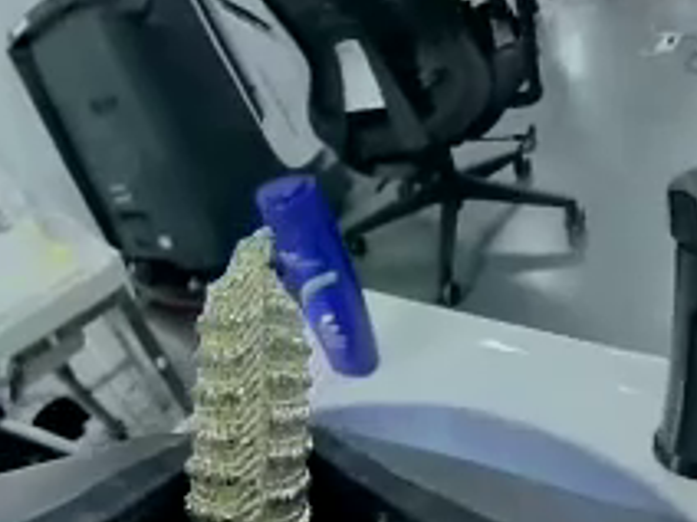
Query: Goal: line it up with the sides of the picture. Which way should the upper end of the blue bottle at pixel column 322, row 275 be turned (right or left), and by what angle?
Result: turn it right by 21°
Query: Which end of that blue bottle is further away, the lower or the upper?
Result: lower
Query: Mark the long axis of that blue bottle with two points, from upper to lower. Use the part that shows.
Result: column 283, row 176 and column 362, row 378
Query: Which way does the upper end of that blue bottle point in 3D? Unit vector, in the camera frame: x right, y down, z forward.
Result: (-0.29, -0.82, -0.50)
